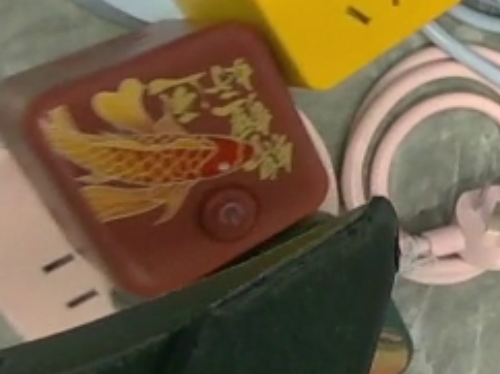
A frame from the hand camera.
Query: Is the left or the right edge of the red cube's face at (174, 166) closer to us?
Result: Left
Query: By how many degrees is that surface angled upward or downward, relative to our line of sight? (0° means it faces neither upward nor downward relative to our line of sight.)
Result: Down by 6°
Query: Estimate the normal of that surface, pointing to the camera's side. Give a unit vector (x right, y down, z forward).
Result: [0.36, 0.12, -0.93]
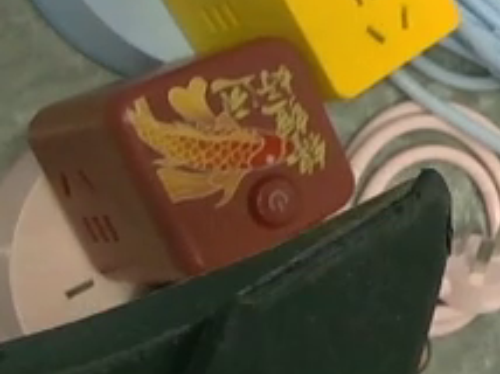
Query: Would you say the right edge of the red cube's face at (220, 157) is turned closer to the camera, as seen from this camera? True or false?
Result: False
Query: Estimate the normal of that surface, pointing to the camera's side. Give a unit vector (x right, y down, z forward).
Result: [0.49, -0.06, -0.87]
